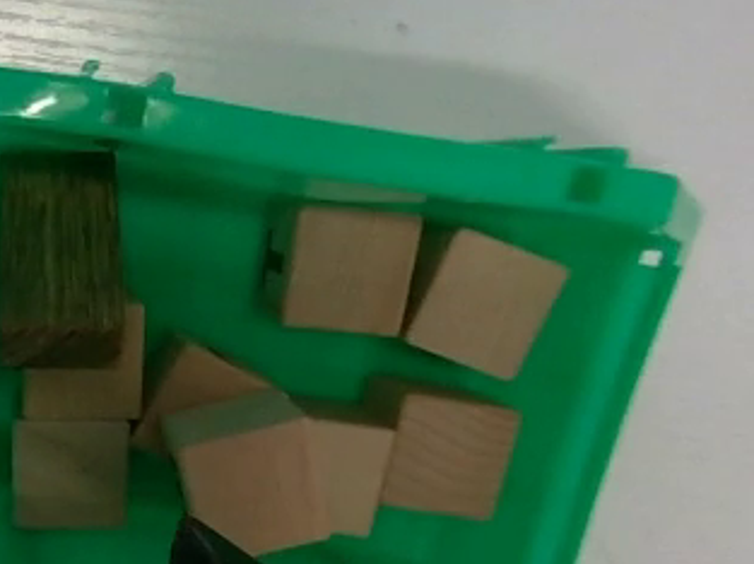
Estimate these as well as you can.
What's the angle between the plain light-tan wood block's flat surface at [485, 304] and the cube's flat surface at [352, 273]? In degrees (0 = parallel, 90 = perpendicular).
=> 2°
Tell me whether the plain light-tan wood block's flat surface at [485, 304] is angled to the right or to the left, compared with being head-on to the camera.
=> to the right
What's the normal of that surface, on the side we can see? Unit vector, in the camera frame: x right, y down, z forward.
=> x=0.35, y=0.15, z=-0.92
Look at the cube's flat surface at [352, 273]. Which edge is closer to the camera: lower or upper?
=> the upper edge
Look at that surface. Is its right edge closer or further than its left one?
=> further
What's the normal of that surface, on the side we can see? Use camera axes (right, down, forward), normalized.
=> x=0.31, y=0.17, z=-0.93
